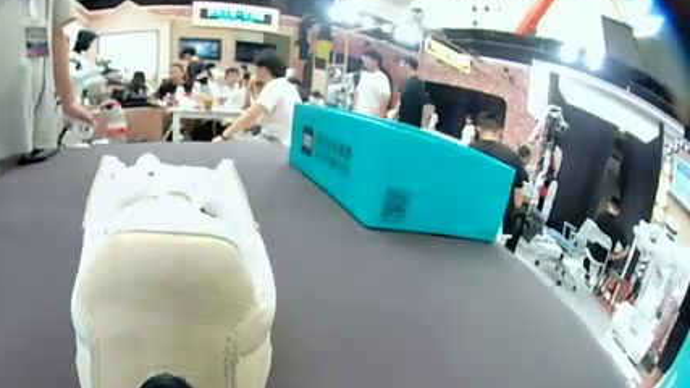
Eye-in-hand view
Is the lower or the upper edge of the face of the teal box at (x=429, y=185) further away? Lower.
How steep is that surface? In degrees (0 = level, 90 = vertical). 90°.
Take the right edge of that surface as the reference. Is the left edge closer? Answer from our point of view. Yes.
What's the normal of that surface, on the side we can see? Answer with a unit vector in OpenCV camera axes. (0.43, 0.32, -0.85)
